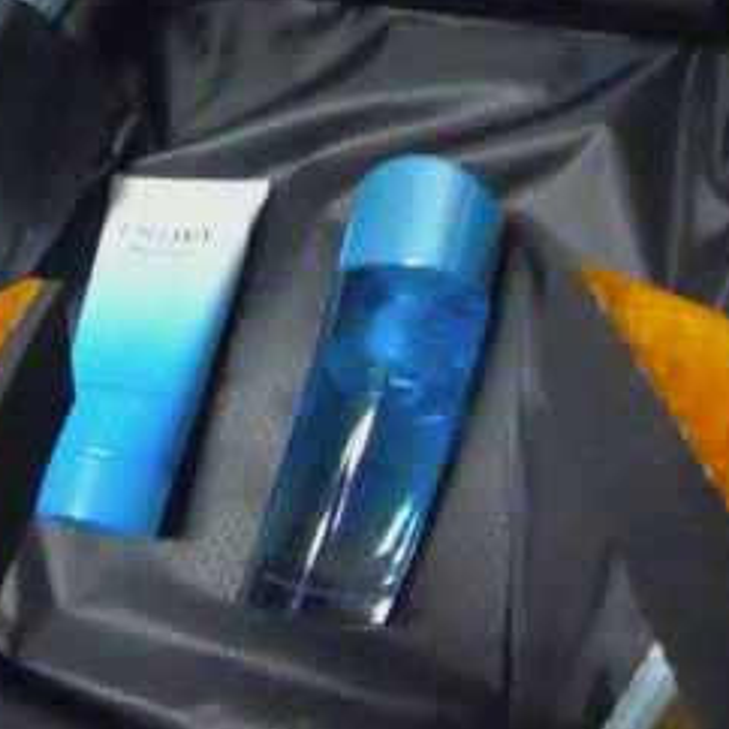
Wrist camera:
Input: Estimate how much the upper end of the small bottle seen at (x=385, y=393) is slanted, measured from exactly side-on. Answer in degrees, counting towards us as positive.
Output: 3
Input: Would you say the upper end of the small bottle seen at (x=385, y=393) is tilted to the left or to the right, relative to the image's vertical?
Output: to the right
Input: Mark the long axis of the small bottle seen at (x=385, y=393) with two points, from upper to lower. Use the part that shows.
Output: (x=445, y=161) and (x=314, y=618)
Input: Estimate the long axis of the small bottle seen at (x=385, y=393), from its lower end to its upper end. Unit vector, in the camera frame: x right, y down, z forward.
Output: [0.22, -0.97, -0.03]
